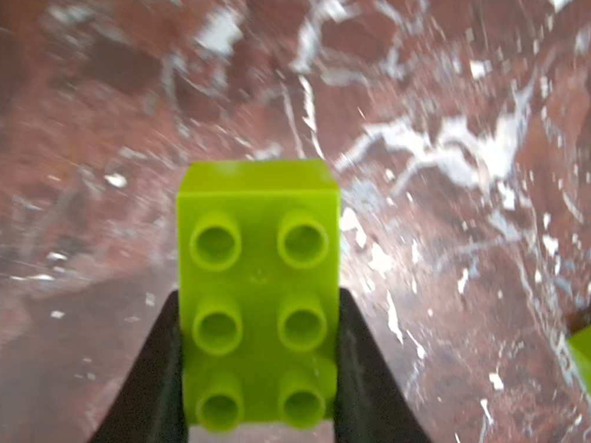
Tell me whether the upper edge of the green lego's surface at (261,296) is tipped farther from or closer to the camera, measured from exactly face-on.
Closer
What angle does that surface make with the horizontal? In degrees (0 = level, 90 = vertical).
3°
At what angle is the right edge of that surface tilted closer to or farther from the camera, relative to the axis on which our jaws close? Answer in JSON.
{"direction": "farther", "degrees": 1}
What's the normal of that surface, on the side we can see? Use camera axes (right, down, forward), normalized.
x=0.11, y=0.40, z=-0.91
